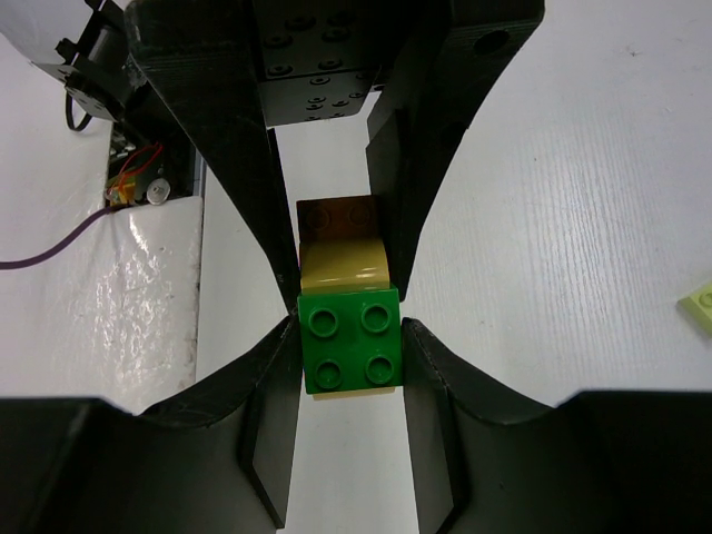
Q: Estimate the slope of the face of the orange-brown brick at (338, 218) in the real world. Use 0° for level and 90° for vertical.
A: 21 degrees
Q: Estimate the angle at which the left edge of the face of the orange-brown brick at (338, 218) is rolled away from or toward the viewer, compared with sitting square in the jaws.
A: 3 degrees toward the viewer
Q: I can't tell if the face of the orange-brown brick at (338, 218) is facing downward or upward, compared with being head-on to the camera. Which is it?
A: upward
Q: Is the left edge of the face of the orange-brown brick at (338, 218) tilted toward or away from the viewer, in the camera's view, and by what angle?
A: 0 degrees
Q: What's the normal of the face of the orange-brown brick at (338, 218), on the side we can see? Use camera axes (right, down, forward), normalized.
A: [0.04, -0.09, -1.00]
